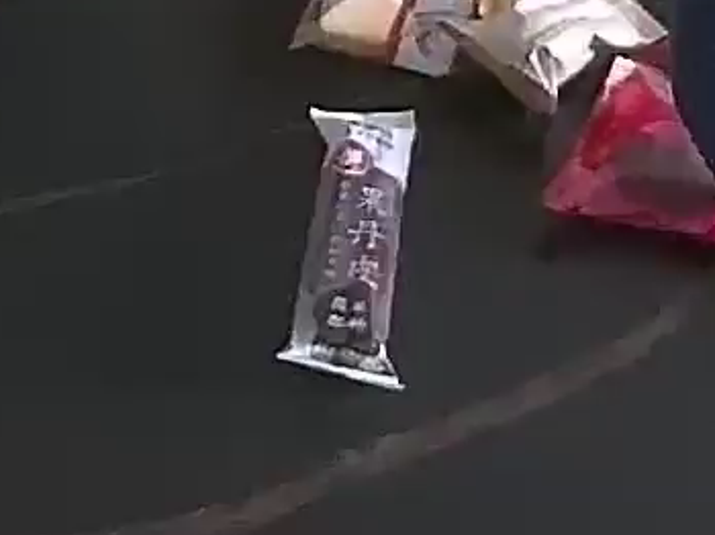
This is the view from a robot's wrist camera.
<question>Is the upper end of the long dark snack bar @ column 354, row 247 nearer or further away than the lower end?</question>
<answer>further away</answer>
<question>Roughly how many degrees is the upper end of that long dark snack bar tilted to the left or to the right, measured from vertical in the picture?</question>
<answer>right by 10°</answer>
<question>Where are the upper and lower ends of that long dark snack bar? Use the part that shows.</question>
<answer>column 378, row 108 and column 327, row 384</answer>
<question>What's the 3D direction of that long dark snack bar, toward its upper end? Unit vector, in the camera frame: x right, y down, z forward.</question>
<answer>x=0.12, y=-0.78, z=0.61</answer>
